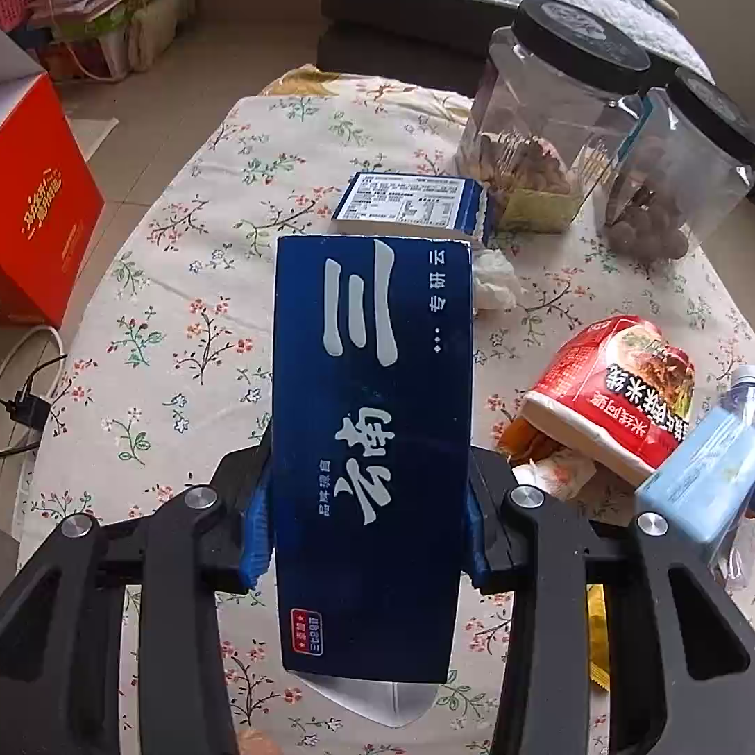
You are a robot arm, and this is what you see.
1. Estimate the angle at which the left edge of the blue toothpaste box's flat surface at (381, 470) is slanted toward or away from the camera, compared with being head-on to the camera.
3° away from the camera
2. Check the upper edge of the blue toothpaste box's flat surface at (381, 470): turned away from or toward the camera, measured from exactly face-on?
toward the camera
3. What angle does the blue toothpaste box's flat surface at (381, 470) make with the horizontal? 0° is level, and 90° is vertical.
27°
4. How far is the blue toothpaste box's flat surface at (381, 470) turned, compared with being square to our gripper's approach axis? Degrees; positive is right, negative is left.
-6
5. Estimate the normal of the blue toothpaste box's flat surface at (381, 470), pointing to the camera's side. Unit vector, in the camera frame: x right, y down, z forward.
[-0.05, 0.10, -0.99]
